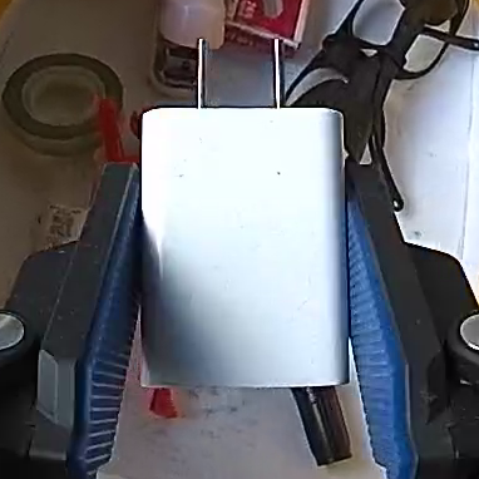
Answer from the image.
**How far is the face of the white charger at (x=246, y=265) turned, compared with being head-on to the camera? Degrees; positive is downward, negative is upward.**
4

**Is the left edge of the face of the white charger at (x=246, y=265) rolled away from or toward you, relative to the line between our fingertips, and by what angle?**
0 degrees

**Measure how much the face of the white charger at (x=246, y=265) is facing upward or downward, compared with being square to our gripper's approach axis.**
32 degrees up

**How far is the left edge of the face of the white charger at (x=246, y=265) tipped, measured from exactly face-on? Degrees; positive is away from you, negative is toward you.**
-2

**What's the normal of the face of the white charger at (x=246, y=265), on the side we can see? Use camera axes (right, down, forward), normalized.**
x=0.02, y=0.03, z=-1.00

